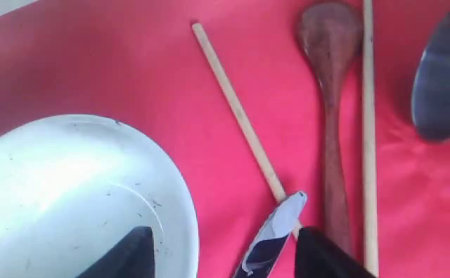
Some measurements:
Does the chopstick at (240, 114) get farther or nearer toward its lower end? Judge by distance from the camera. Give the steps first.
Ends: lower (283, 200); upper (195, 23)
Axis, upper to lower (right, down, forward): (0.40, 0.85, -0.35)
Result: Nearer.
